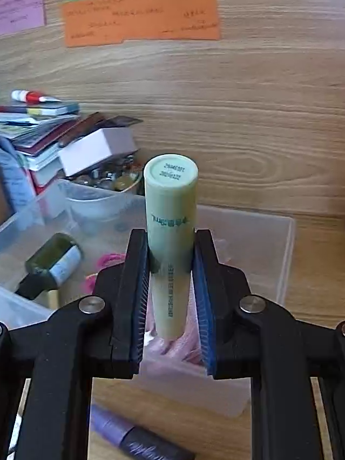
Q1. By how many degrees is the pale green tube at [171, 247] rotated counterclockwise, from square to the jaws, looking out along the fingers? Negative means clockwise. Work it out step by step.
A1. Ends: lower [169, 339]; upper [173, 154]
Axis, upper to lower (right, down, forward): [-0.02, 0.76, 0.64]
Fingers: [-0.02, -0.45, 0.89]
Result: 0

